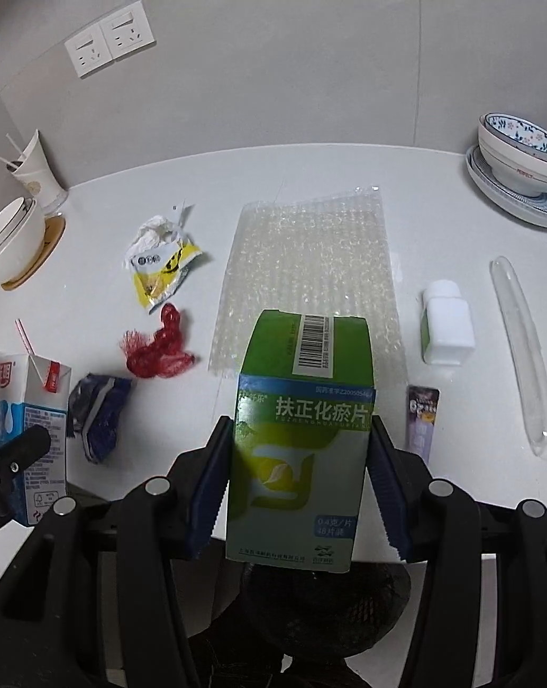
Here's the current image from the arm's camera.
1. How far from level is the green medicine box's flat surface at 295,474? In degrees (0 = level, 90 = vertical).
21°.
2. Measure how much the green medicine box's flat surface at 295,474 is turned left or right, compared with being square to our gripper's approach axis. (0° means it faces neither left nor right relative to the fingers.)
Left by 1°.
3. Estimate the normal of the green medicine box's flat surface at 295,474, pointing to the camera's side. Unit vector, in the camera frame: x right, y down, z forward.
(-0.11, -0.13, -0.99)
